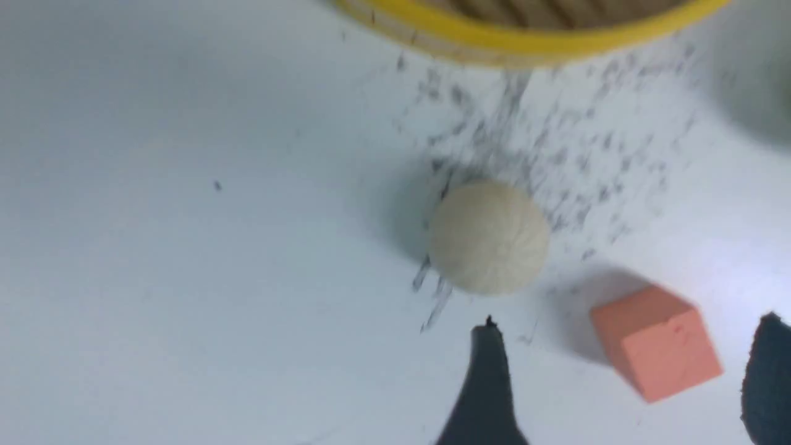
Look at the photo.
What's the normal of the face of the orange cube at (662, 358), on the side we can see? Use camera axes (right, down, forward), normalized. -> [0.08, 0.11, -0.99]
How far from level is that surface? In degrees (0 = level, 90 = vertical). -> 3 degrees
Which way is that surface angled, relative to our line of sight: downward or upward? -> downward
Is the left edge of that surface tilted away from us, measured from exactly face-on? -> nope
